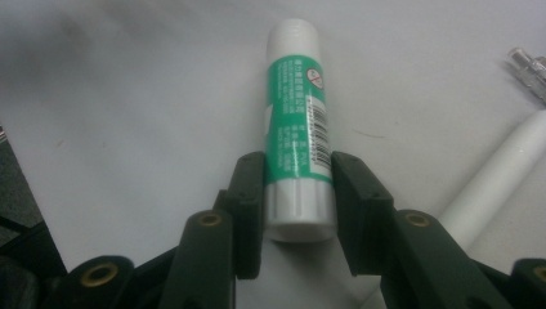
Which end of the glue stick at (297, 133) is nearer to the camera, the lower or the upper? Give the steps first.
Ends: upper (293, 19); lower (300, 241)
Axis, lower to upper (right, down, forward): (0.02, -0.88, 0.48)
Result: The lower end.

